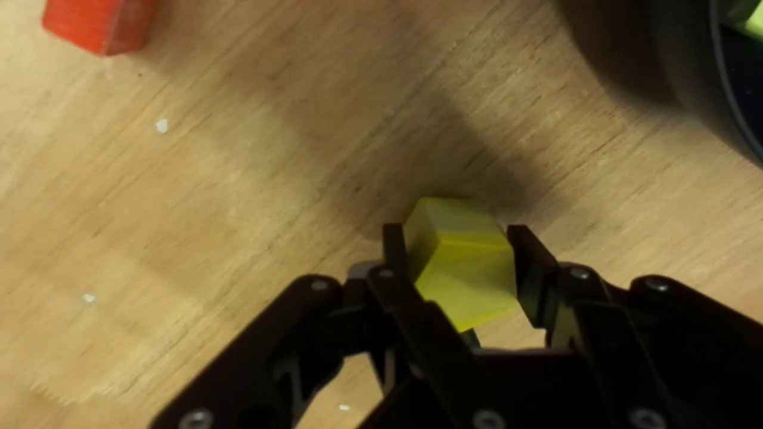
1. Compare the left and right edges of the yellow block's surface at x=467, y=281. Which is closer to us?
Left
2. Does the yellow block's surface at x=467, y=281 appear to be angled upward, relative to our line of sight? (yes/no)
No
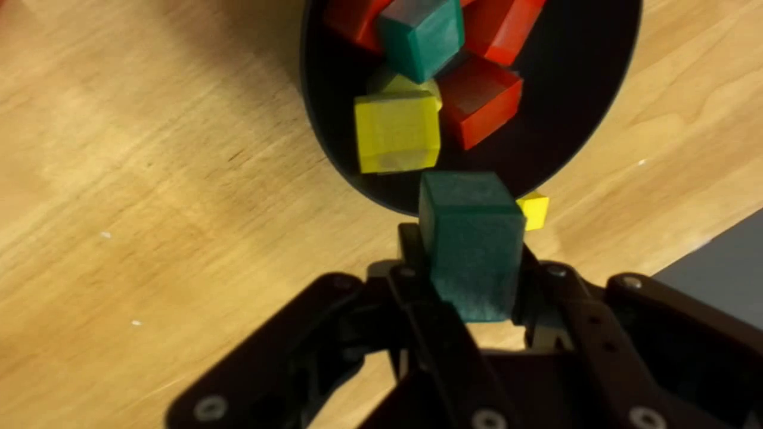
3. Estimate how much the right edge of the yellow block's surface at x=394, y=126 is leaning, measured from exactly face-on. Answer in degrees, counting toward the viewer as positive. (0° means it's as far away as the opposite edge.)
-11
